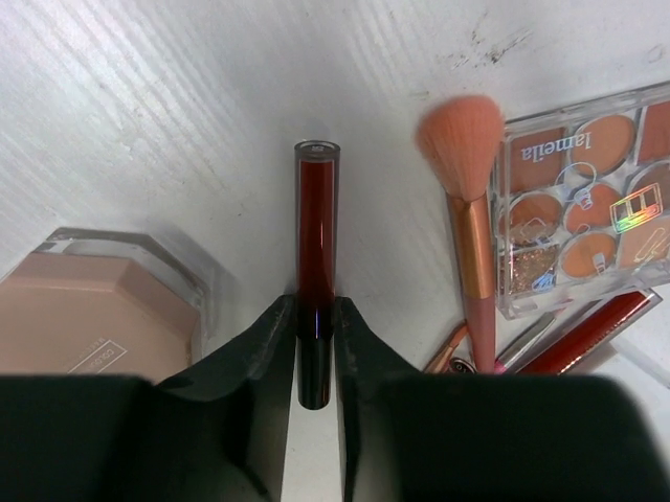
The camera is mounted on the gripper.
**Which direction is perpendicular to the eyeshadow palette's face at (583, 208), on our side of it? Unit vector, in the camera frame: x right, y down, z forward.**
(0.09, 0.52, -0.85)

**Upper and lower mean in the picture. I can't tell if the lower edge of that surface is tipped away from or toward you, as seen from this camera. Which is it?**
away

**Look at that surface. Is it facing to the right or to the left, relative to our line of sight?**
right

